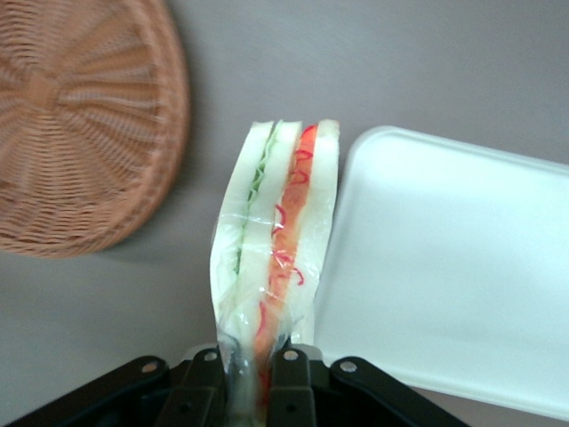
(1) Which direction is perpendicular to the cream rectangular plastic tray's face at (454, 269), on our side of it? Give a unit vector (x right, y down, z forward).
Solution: x=-0.08, y=0.29, z=-0.96
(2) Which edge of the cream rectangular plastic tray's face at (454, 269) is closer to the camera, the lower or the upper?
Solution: Upper.
